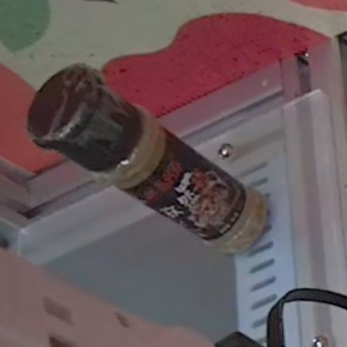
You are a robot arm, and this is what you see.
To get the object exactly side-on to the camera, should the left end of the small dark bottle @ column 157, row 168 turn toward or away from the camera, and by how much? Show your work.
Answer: Ends: left column 38, row 90; right column 260, row 236
Axis, right to left (right, down, forward): (-0.71, -0.48, -0.52)
Result: Turn it 31° away from the camera.
